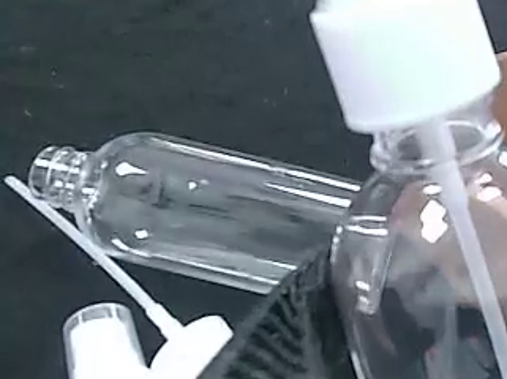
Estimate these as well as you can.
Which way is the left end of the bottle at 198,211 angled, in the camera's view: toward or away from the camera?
away

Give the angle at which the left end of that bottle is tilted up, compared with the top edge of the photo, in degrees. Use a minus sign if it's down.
13

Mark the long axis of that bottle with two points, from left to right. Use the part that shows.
29,173 and 344,244

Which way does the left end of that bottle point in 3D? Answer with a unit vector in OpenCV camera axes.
(-0.93, -0.23, 0.28)

